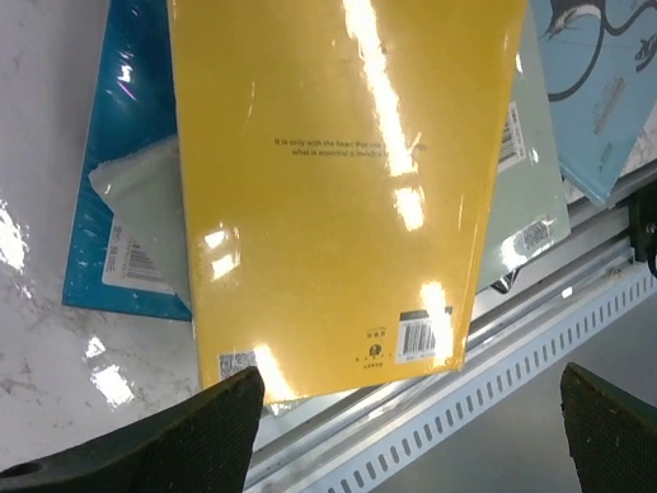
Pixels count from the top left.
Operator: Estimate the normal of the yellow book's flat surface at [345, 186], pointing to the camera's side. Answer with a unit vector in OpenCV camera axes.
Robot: (0.29, 0.32, -0.90)
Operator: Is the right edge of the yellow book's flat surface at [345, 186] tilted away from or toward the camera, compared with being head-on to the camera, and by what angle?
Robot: Away by 19°
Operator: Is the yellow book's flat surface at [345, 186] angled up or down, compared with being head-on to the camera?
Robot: Down
